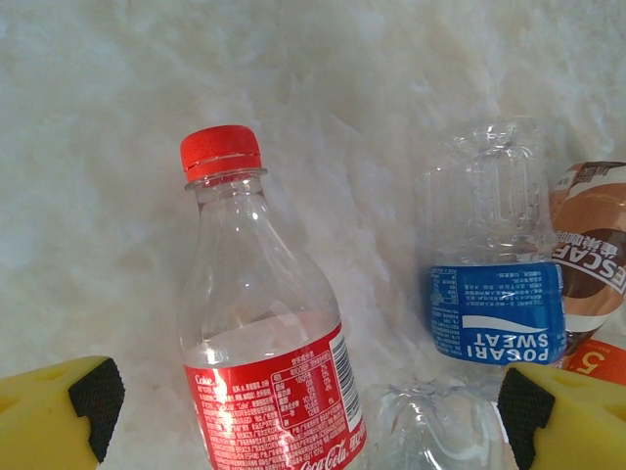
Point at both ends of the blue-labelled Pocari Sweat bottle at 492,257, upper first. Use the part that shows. 481,121 and 502,401
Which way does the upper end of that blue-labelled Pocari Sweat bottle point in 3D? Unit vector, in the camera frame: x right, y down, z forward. (0.00, -0.99, 0.17)
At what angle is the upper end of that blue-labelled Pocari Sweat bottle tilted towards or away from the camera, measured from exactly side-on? away by 6°
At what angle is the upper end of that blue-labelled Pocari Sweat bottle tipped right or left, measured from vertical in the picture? left by 4°
